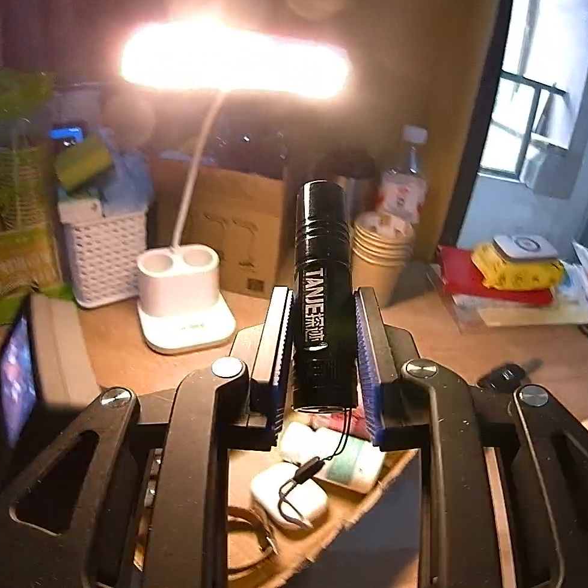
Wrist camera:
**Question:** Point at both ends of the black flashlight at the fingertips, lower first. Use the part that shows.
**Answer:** (322, 411) and (326, 181)

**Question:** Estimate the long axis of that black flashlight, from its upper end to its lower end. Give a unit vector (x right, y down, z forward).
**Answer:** x=-0.05, y=0.95, z=-0.32

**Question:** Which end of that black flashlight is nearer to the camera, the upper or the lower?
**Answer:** The lower end

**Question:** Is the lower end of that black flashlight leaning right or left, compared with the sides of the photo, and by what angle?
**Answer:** 1° left

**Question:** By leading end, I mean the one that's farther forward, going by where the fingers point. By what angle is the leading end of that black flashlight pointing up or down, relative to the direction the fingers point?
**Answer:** 42° up

